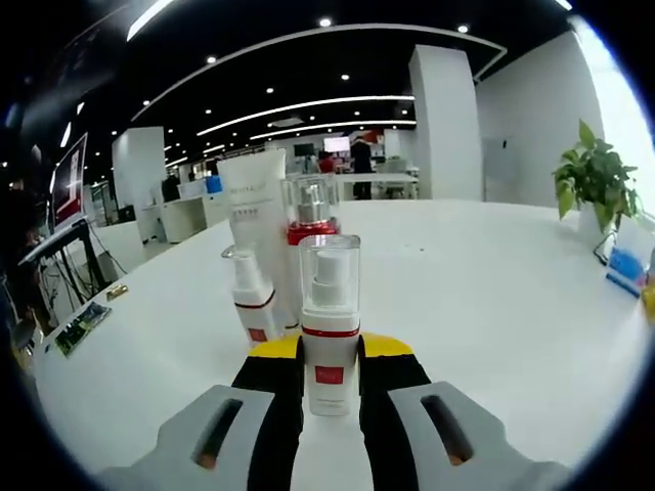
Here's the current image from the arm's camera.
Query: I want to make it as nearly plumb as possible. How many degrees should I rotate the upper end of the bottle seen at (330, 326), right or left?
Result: Turn it left by 6 degrees
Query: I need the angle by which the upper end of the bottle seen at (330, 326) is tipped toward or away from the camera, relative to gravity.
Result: Away from the camera by 10 degrees
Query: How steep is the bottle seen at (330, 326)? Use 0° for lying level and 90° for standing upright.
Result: 78 degrees
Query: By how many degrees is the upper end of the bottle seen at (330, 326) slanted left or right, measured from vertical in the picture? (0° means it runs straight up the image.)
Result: Right by 1 degree
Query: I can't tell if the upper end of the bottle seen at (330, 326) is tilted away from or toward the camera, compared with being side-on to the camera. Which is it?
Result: Toward the camera
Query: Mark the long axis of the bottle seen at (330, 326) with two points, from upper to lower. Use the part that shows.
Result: (331, 235) and (328, 415)
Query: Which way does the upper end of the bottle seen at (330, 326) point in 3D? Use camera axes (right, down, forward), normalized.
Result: [0.01, -0.98, -0.18]
